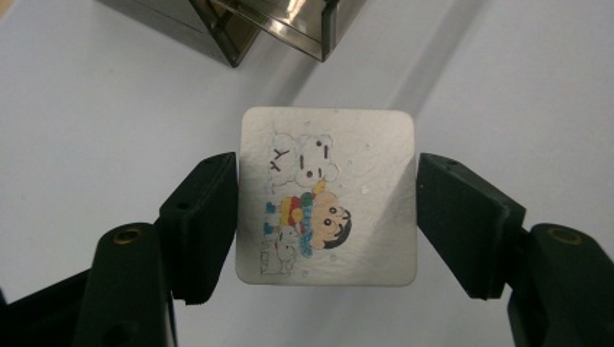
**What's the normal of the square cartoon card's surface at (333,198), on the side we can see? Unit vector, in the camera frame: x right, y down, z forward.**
[0.00, -0.10, -0.99]

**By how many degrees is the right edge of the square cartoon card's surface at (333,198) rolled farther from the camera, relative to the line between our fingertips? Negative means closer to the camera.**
0

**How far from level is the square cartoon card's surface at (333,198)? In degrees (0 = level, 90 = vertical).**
8 degrees.

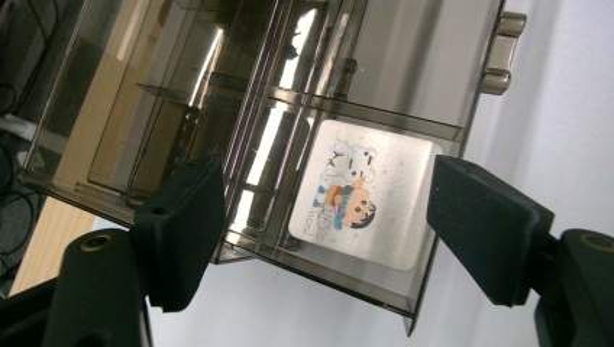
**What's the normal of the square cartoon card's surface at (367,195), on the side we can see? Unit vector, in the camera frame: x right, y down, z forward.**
[-0.25, -0.19, -0.95]

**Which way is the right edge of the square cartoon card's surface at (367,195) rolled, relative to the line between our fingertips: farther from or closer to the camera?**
Closer.

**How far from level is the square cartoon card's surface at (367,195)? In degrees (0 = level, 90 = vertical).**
3 degrees.

